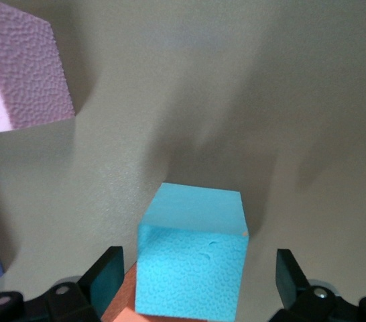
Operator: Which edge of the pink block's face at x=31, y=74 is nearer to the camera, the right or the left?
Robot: the left edge
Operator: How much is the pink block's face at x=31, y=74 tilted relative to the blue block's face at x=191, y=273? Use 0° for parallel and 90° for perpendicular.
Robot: 89°
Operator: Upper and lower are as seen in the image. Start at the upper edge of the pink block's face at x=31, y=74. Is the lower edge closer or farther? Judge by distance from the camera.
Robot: closer
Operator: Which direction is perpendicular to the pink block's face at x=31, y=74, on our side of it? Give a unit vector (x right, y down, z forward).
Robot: [0.98, -0.13, -0.17]
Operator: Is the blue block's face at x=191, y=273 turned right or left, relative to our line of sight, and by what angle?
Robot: left by 5°
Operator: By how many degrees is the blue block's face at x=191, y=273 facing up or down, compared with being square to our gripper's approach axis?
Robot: down by 10°
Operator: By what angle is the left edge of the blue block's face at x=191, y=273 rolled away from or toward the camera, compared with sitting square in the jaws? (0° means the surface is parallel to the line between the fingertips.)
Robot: 0°
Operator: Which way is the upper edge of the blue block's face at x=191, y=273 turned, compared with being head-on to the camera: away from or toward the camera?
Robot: toward the camera
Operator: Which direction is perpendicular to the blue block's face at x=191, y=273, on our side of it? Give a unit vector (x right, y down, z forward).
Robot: [-0.12, 0.25, -0.96]
